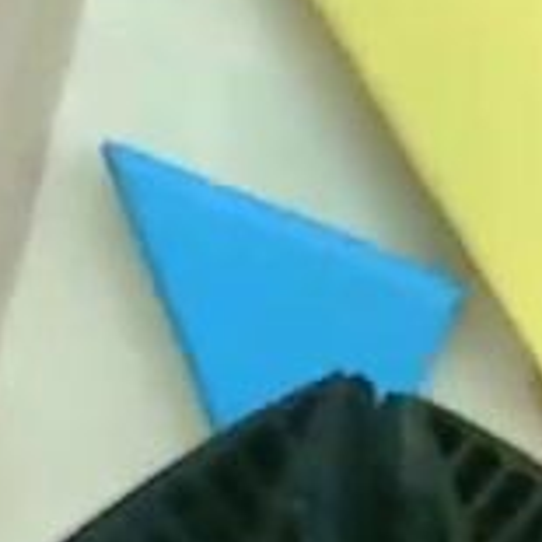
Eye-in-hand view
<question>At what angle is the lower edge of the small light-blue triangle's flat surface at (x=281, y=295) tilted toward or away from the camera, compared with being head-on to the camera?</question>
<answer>Away by 4 degrees.</answer>
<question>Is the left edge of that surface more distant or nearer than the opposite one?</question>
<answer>More distant.</answer>
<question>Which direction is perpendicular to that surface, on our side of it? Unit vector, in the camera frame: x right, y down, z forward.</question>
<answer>x=-0.27, y=0.05, z=-0.96</answer>
